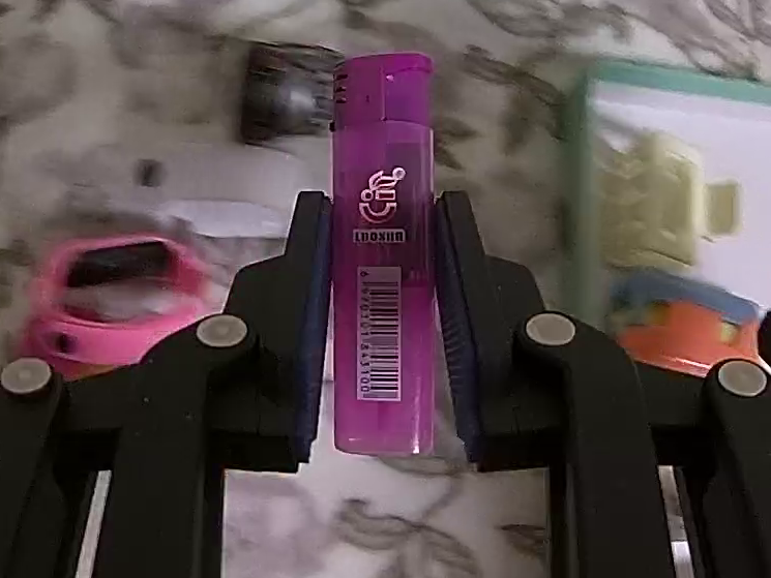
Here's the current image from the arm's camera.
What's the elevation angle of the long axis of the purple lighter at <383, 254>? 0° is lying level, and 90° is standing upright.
11 degrees
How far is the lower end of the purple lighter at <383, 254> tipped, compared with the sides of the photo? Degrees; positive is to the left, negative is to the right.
0
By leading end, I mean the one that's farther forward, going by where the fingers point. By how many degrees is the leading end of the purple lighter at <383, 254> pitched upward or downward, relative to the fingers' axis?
up by 57 degrees
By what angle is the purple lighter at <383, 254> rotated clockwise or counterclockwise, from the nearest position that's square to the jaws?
CCW by 1 degree
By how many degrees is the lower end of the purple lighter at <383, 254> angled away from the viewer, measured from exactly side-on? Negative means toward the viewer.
1
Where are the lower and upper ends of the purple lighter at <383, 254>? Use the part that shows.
<384, 454> and <381, 53>
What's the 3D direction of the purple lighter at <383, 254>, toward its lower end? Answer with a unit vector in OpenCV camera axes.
(0.01, 1.00, 0.06)
